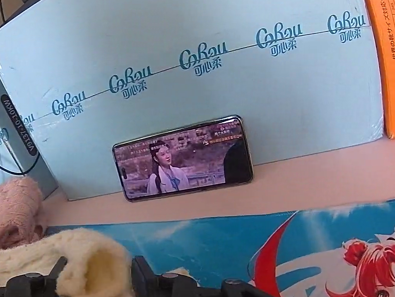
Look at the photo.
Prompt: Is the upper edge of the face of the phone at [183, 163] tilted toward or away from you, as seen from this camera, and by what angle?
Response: Toward me by 11°.

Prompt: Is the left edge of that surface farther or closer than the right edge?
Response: Farther.

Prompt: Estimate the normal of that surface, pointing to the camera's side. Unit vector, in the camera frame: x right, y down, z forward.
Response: x=-0.18, y=0.13, z=-0.97

